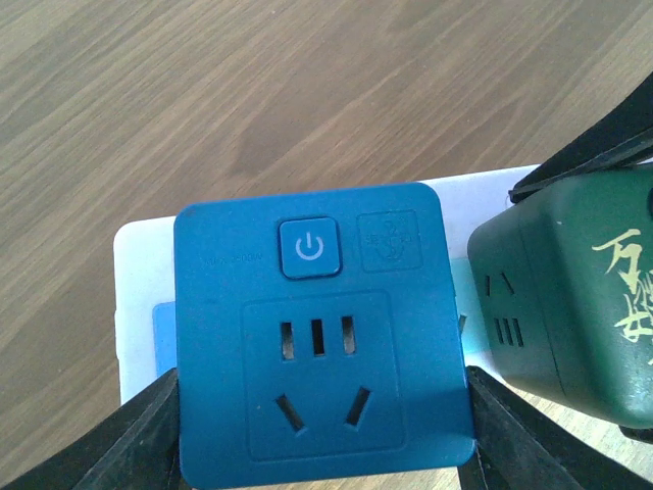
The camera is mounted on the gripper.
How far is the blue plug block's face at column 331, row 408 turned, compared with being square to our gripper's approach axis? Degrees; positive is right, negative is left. 0
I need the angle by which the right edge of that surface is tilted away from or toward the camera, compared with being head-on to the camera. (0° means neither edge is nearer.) 0°
